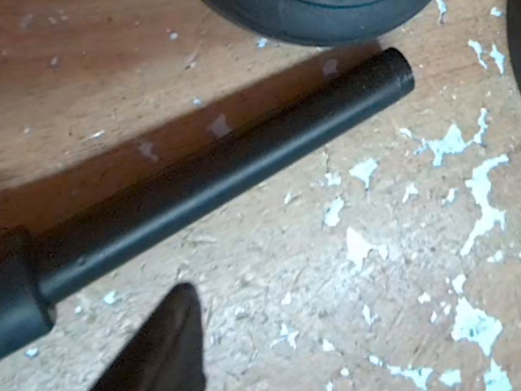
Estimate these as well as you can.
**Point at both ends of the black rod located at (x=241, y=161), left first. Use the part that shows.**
(x=35, y=278) and (x=410, y=66)

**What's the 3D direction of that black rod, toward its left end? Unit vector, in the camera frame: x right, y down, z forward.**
[-0.88, 0.46, -0.16]

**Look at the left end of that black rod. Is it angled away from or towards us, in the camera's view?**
towards

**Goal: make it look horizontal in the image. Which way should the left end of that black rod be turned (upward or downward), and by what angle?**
turn it up by 29°

